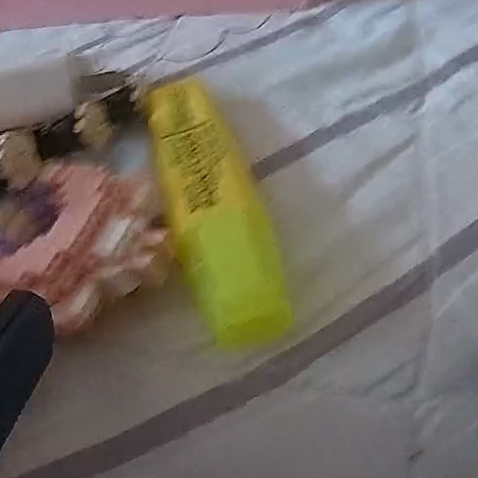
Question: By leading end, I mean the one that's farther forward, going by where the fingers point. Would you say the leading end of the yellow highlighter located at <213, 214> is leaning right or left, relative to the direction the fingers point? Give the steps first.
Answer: Ends: upper <176, 81>; lower <252, 346>
Axis, lower to upper (right, down, forward): (-0.23, -0.72, 0.65)
Fingers: (0.07, -0.42, 0.90)
Result: Left

